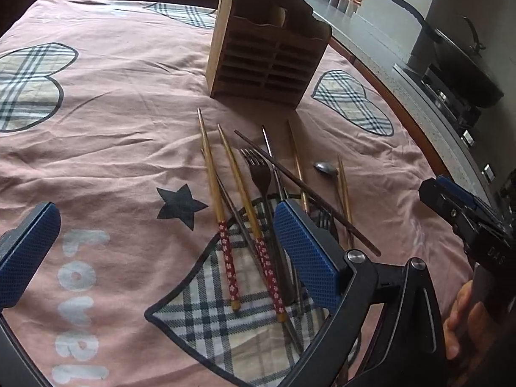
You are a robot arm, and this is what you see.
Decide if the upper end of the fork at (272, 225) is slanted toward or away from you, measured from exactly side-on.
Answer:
Away
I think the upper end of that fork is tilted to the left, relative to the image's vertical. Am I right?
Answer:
Yes
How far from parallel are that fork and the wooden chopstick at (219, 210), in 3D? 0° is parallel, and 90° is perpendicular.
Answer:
3°
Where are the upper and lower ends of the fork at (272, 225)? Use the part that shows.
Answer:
(251, 145) and (287, 305)
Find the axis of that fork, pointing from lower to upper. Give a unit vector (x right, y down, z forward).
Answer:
x=-0.22, y=-0.86, z=0.46
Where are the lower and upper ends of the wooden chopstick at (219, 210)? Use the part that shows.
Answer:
(236, 311) and (197, 108)
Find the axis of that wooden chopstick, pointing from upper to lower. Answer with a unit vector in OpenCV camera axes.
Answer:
x=0.27, y=0.85, z=-0.45
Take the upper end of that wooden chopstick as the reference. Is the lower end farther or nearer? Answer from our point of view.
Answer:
Nearer
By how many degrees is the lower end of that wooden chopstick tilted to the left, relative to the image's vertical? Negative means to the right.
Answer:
-11
